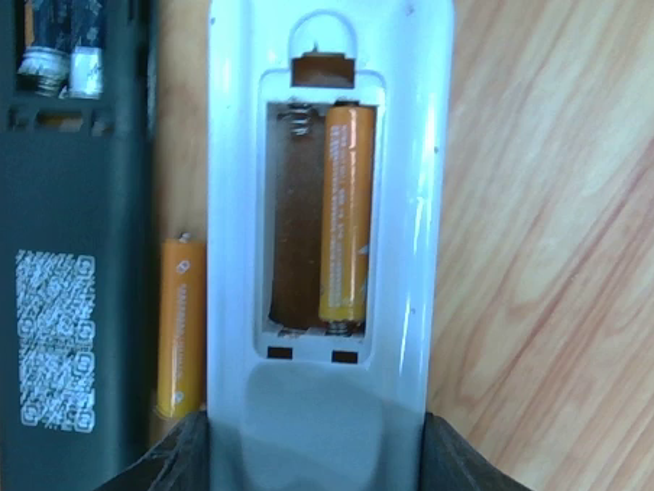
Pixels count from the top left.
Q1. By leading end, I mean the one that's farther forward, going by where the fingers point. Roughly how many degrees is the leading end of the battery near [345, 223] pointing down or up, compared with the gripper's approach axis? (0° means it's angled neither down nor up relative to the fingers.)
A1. 50 degrees up

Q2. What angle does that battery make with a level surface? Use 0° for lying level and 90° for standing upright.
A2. 1 degree

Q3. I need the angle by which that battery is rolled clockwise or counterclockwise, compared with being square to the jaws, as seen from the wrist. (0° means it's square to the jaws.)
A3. 3 degrees clockwise

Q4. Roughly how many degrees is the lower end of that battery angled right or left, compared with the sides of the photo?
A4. 3 degrees left

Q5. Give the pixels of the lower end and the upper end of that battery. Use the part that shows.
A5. [339, 332] and [352, 106]

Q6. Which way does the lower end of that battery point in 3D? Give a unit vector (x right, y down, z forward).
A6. [-0.05, 1.00, 0.02]

